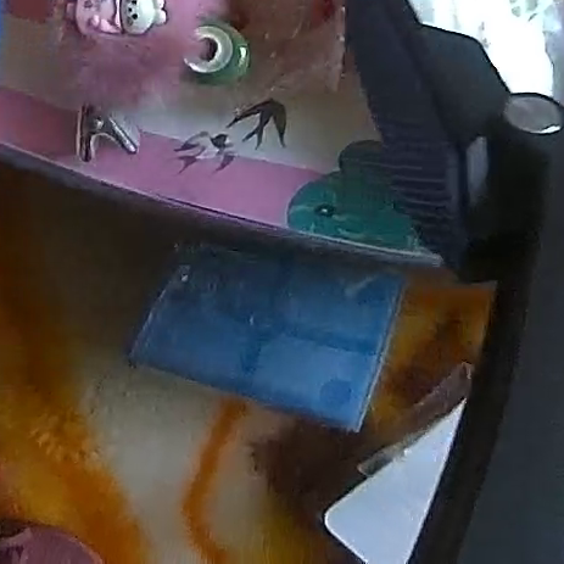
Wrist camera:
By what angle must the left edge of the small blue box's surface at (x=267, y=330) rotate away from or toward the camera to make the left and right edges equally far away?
turn it toward the camera by 2 degrees
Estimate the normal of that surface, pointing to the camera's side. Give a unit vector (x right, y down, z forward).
[-0.03, -0.04, -1.00]
